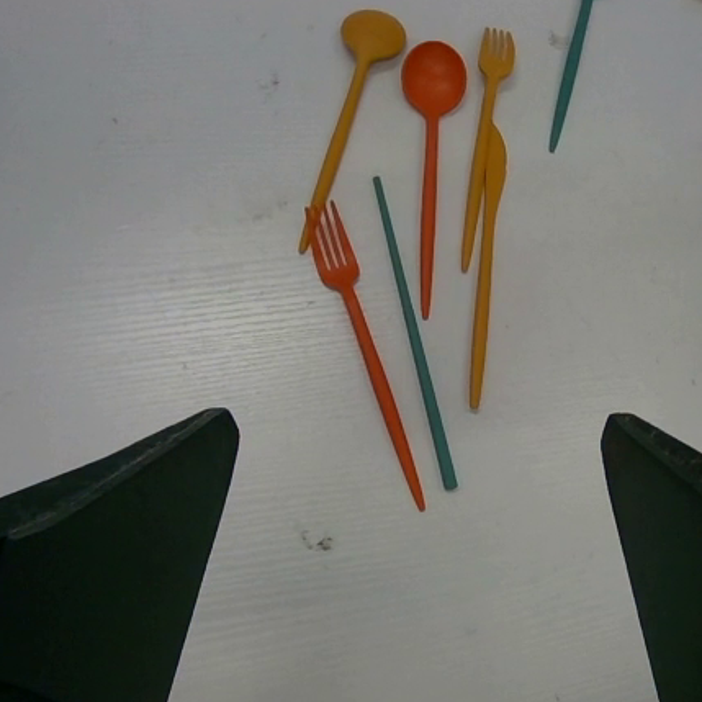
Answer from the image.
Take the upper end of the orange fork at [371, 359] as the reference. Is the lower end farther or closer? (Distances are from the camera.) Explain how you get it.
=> Ends: lower [425, 509]; upper [316, 206]
Axis, upper to lower (right, down, forward): x=0.32, y=0.92, z=-0.21
Result: Closer
